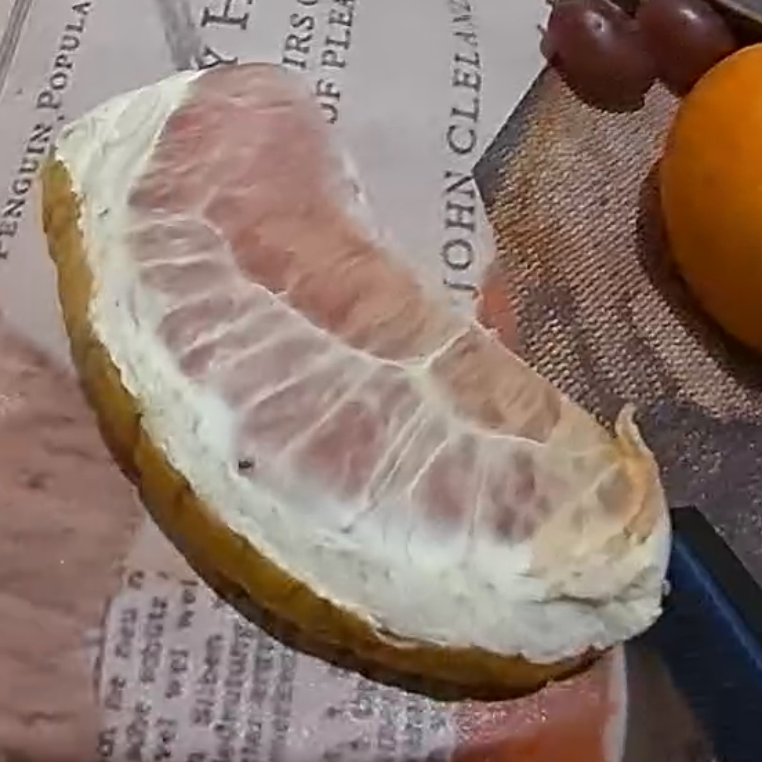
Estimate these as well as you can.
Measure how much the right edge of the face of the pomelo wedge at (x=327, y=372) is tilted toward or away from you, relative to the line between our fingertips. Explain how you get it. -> Normal (right, down, forward): x=0.11, y=-0.50, z=-0.86
Line between the fingertips: x=0.99, y=0.00, z=0.11
Result: 1° away from me
